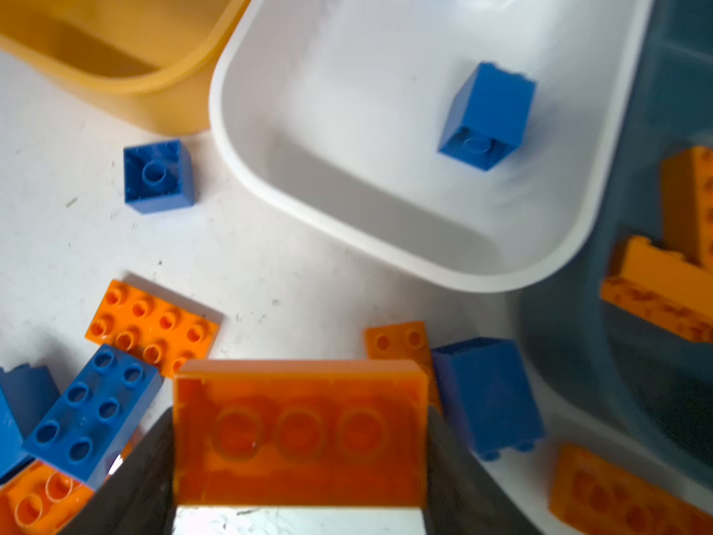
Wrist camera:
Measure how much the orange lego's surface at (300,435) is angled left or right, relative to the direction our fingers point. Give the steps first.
Normal (right, down, forward): [0.16, 0.07, -0.99]
Fingers: [-0.15, -0.54, 0.83]
Result: Left by 1 degree
